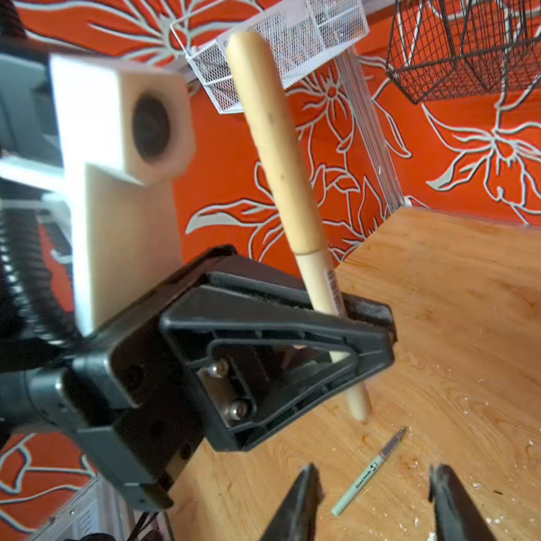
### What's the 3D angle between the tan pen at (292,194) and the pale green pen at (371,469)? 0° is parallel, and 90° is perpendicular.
78°

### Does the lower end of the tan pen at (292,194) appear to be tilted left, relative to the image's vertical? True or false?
False

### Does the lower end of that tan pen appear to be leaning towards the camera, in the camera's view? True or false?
False

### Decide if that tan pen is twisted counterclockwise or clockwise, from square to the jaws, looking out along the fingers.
Counterclockwise

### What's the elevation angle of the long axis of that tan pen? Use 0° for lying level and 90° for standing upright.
76°

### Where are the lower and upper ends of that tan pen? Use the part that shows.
(331,321) and (243,31)

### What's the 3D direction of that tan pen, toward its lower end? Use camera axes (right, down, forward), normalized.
[0.32, 0.87, 0.37]

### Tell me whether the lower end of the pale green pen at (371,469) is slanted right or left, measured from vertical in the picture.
Left

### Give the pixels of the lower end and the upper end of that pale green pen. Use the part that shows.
(333,514) and (406,428)

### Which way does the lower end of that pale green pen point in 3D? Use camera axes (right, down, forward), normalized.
[-0.78, 0.60, -0.16]

